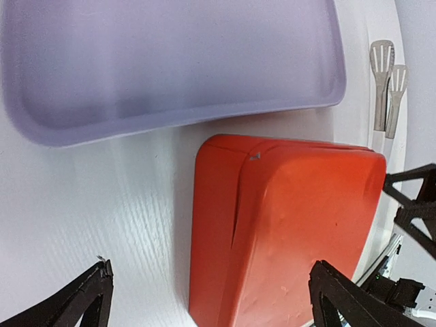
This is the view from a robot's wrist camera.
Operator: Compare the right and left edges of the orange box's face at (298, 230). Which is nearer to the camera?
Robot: The left edge.
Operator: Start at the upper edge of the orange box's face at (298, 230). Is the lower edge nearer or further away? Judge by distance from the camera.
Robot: Further away.
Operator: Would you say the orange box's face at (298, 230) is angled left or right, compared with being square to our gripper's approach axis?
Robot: Right.
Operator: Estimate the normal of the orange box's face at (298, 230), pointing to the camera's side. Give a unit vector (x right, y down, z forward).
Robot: (0.50, 0.19, -0.85)
